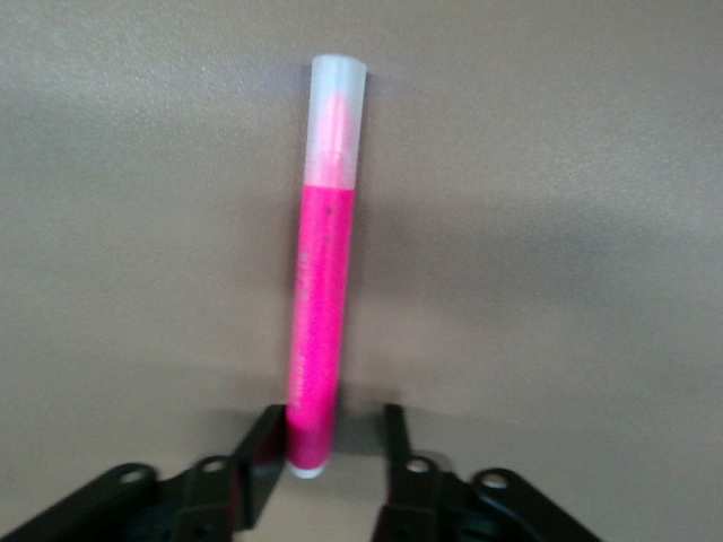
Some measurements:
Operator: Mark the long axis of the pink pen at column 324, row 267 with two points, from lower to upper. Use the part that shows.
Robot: column 304, row 477 and column 344, row 56
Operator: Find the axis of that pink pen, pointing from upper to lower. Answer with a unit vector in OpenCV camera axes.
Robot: x=-0.11, y=0.97, z=0.22
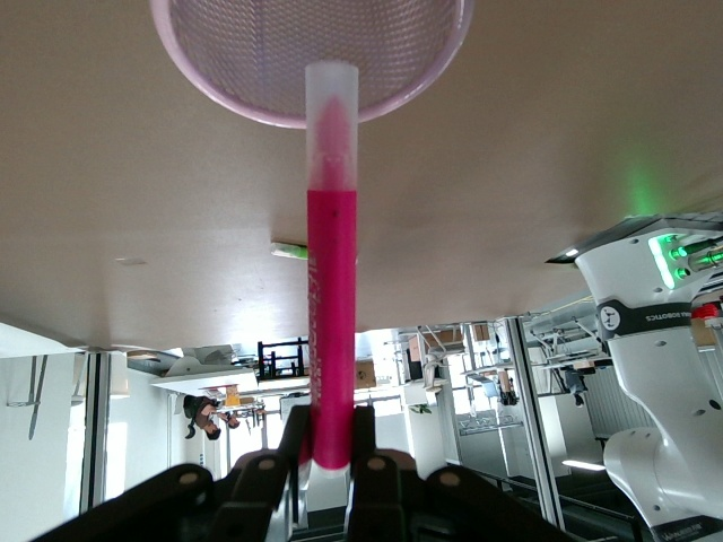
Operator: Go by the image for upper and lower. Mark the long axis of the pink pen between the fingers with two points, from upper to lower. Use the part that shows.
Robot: column 331, row 62 and column 332, row 470
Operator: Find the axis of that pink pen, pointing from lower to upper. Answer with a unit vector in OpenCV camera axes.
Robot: x=0.02, y=-0.96, z=-0.29
